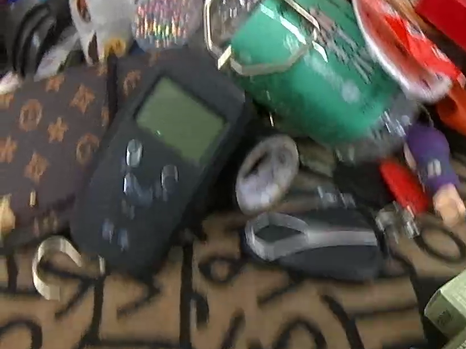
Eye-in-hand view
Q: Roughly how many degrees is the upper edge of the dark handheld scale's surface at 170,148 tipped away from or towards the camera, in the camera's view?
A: 1 deg towards
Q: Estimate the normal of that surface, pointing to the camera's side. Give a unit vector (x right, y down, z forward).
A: (0.03, 0.08, -1.00)
